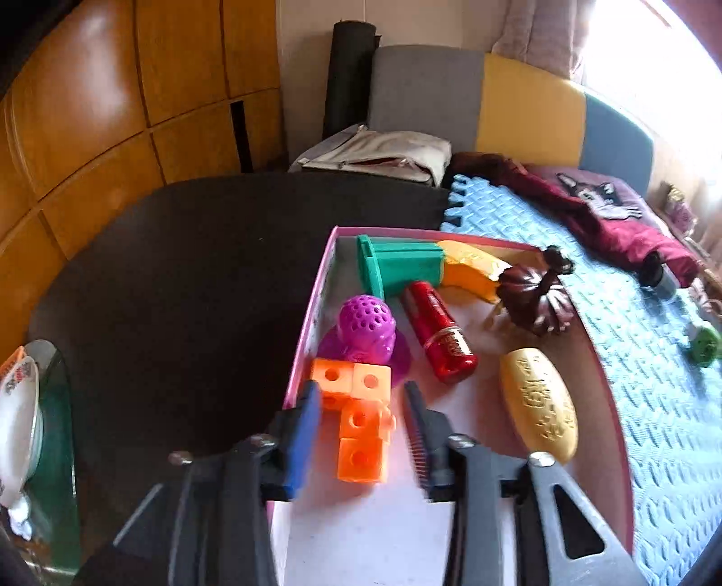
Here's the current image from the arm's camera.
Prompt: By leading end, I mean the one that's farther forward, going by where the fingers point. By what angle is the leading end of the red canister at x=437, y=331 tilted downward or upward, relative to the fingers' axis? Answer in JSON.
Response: {"direction": "up", "degrees": 34}

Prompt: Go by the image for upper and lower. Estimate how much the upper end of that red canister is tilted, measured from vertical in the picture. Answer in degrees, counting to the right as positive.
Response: -28

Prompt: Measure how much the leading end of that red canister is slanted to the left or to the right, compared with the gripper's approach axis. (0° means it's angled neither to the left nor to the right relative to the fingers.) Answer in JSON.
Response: {"direction": "left", "degrees": 18}

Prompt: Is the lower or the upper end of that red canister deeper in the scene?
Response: Upper

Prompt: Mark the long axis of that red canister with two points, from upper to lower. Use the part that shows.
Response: x=410, y=283 and x=462, y=380

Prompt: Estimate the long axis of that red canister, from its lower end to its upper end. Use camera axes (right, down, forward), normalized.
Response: x=-0.27, y=-0.68, z=0.68

